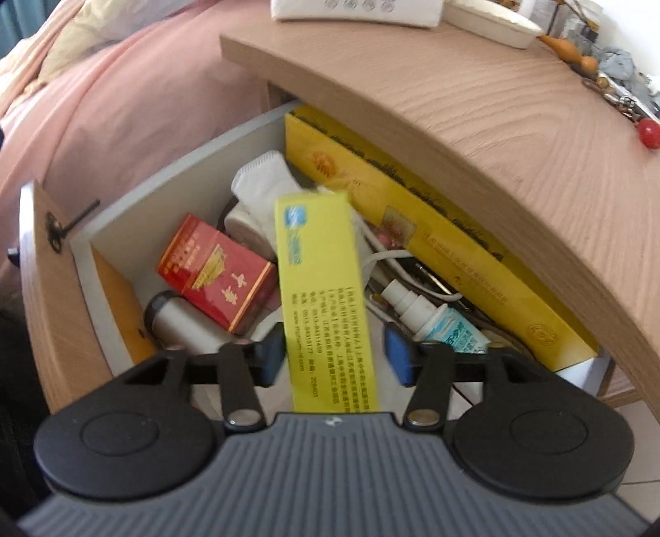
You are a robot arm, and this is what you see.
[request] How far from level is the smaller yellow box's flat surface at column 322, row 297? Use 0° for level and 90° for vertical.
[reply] 10°.
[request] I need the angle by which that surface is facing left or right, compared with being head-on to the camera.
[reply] 3° left.
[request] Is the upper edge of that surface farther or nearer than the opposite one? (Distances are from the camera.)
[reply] Farther.
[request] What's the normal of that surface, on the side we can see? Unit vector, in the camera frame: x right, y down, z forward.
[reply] x=-0.03, y=-0.30, z=-0.95
